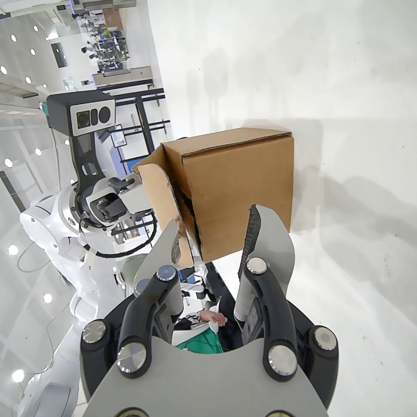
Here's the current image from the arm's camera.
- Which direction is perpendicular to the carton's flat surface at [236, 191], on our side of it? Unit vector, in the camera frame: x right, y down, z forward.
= x=0.35, y=0.36, z=-0.86
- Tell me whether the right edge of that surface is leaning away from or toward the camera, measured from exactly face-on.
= Away.
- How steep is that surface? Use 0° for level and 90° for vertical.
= 88 degrees.
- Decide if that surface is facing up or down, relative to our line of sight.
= Down.
